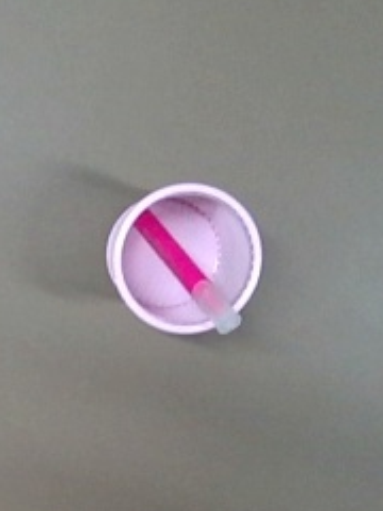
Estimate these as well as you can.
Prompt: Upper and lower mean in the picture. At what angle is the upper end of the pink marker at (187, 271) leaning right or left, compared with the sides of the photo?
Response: left by 40 deg

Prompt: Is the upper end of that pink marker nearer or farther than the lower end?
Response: farther

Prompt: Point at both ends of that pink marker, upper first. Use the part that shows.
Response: (139, 215) and (234, 328)

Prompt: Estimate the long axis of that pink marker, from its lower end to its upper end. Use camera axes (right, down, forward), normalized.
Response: [-0.45, -0.52, 0.73]

